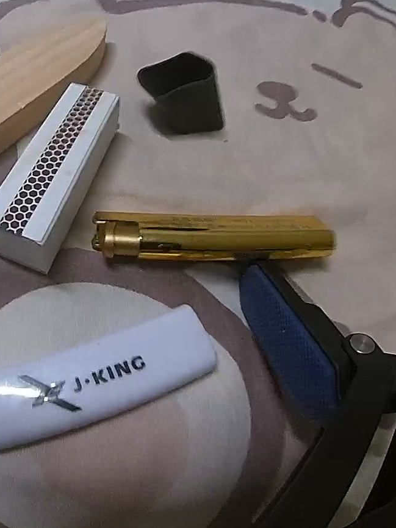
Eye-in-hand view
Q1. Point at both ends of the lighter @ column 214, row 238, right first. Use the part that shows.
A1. column 335, row 234 and column 92, row 235

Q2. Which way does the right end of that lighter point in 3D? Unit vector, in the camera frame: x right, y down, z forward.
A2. (0.98, 0.01, 0.22)

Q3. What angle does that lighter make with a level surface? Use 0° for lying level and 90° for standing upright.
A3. 2 degrees

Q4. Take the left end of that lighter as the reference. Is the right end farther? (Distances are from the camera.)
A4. Yes

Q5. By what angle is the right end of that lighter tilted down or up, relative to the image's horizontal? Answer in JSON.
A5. {"direction": "none", "degrees": 0}

